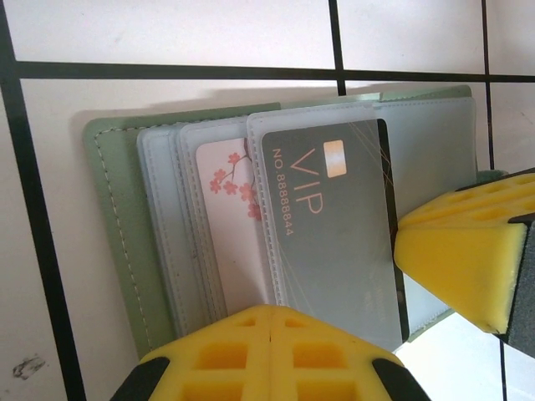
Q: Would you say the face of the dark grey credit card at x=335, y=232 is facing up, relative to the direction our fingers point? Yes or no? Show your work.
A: Normal (right, down, forward): [0.53, 0.02, -0.85]
Fingers: [0.00, -0.44, 0.90]
Result: yes
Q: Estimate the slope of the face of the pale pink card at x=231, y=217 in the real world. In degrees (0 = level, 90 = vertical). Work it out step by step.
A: Normal (right, down, forward): [0.42, 0.02, -0.91]
Up: [0.49, 0.03, -0.87]
Result: 4 deg
